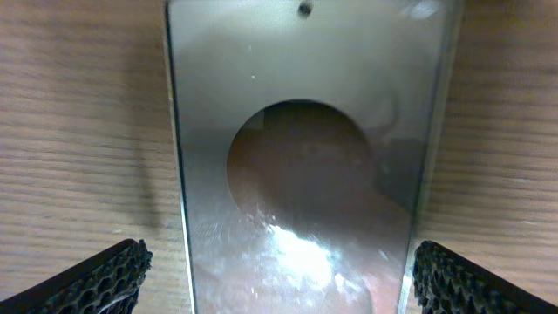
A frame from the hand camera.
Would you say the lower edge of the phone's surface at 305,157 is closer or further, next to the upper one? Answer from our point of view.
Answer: Further.
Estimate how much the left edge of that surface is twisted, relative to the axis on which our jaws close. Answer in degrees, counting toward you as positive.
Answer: -1
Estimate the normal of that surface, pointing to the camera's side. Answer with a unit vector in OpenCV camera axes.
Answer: [-0.03, 0.30, -0.95]
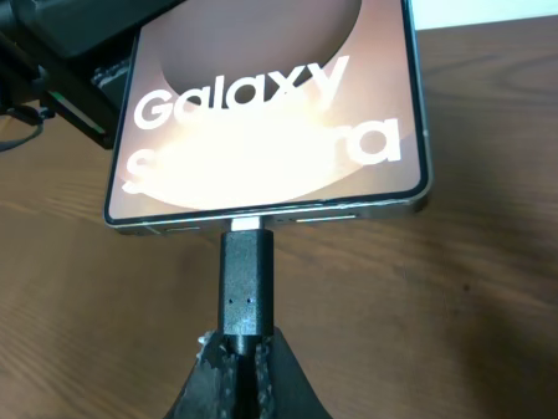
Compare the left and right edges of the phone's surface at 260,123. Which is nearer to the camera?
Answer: The right edge.
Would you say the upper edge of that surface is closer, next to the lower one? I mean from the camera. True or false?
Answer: False.
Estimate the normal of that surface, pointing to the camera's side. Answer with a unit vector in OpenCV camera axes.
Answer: [-0.27, -0.36, -0.89]
